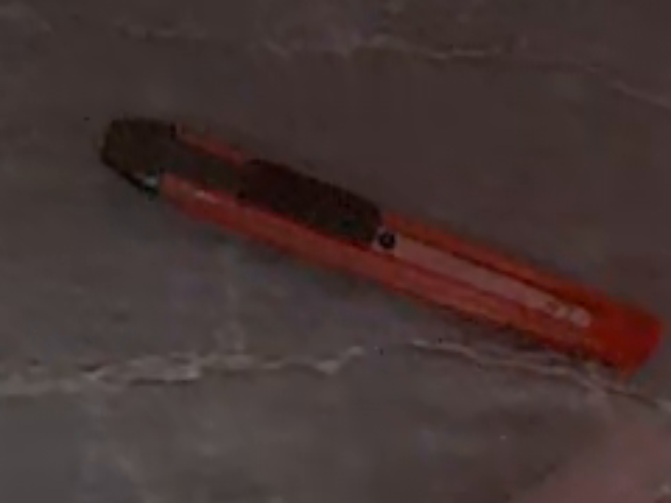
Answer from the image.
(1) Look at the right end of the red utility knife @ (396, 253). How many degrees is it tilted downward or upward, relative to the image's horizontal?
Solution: 21° down
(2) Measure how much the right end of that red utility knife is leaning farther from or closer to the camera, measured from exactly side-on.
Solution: 3° farther
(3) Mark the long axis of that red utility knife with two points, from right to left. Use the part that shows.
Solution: (654, 355) and (101, 137)
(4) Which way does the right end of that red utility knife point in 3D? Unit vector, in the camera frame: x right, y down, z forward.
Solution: (0.94, 0.34, 0.04)
